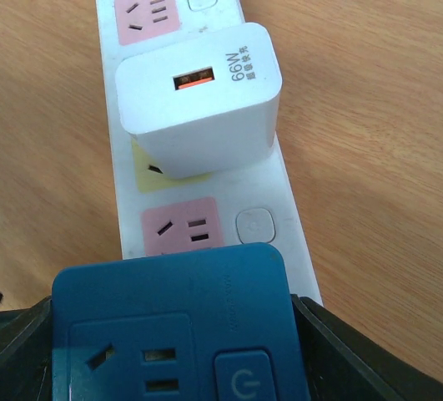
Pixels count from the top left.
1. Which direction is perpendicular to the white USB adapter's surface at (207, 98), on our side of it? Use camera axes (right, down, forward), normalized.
[-0.07, -0.15, -0.99]
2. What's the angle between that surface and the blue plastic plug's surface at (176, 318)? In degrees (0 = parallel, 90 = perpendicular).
7°
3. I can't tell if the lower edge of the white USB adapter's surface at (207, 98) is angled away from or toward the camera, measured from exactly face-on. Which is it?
toward
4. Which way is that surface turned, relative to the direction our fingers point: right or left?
left
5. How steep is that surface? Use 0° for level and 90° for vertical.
6°
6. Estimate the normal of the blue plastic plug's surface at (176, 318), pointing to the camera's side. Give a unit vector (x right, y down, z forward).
[-0.03, -0.26, -0.97]
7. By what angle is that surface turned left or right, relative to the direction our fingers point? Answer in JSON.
{"direction": "left", "degrees": 11}
